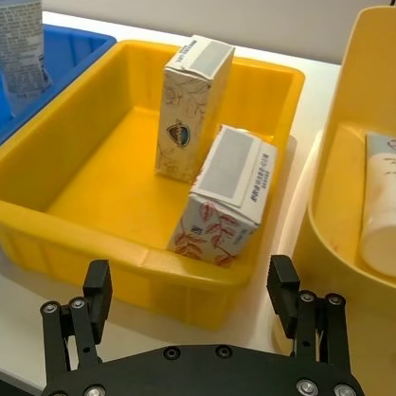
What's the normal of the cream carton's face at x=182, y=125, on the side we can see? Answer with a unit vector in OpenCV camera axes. (-0.29, 0.69, -0.67)
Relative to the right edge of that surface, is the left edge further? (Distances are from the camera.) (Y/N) Y
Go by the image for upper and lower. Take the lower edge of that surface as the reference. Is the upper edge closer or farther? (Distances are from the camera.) Closer.
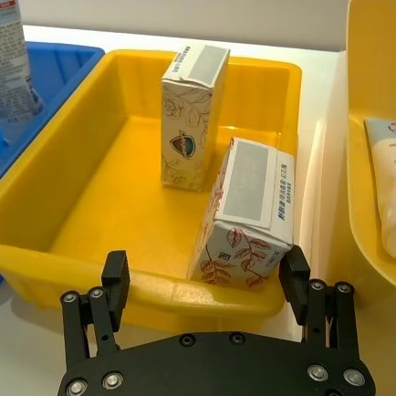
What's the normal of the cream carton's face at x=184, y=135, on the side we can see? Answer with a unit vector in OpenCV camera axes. (-0.21, 0.74, -0.64)
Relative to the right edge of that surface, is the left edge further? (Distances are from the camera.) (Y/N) Y
